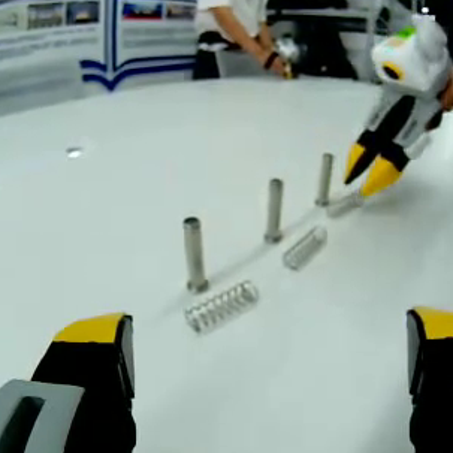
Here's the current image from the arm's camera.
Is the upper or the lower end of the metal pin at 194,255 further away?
Lower.
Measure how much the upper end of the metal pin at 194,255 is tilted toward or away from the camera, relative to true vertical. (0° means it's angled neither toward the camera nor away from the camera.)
1 degree toward.
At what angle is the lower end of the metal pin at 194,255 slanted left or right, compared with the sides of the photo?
5 degrees right.
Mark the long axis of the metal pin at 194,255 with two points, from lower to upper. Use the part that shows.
198,292 and 191,217
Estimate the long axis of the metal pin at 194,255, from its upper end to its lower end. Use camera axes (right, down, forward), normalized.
[0.00, 0.83, 0.56]
